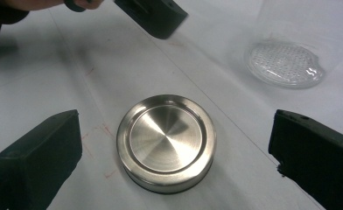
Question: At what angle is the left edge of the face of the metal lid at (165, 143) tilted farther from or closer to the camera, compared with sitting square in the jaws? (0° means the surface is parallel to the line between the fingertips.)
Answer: 6 degrees farther.

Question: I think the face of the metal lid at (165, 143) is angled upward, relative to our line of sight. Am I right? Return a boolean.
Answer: True

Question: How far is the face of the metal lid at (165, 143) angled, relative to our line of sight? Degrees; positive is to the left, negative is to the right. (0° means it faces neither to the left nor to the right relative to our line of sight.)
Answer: 4

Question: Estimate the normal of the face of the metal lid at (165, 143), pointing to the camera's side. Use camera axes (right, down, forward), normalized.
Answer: (-0.04, -0.56, -0.83)

